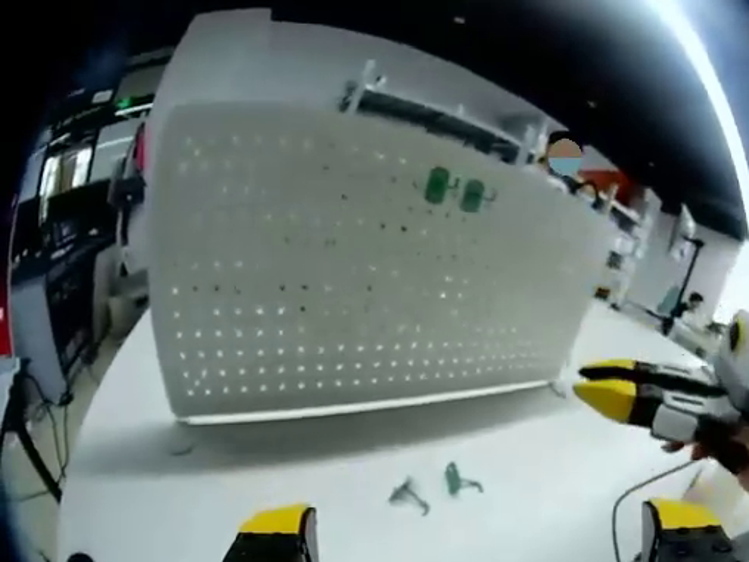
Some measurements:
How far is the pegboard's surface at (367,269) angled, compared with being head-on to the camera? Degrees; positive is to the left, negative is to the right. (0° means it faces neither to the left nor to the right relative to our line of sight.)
-16
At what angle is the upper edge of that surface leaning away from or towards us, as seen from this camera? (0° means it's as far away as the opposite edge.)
17° towards
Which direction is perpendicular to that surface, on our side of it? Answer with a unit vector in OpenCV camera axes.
[0.28, 0.31, -0.91]
